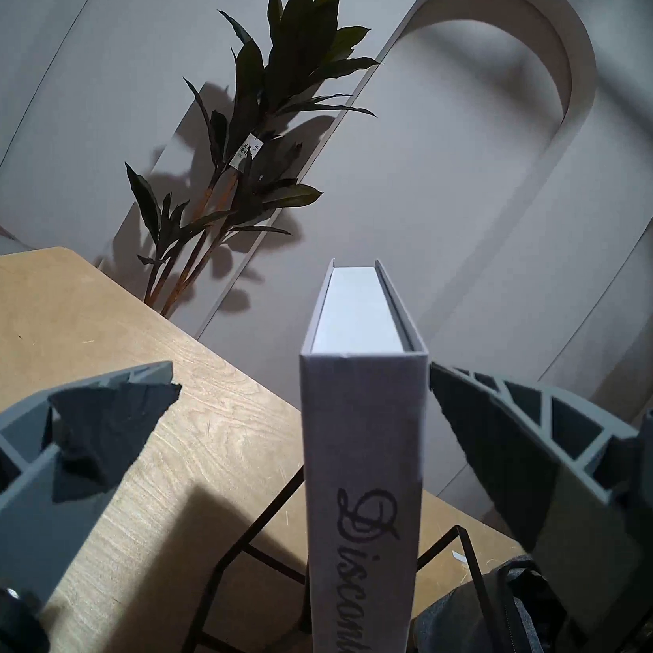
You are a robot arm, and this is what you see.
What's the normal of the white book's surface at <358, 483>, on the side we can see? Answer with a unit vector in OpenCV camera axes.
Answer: (-0.06, 0.33, -0.94)
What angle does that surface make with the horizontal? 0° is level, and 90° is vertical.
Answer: 89°
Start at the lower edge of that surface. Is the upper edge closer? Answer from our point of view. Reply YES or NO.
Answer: YES
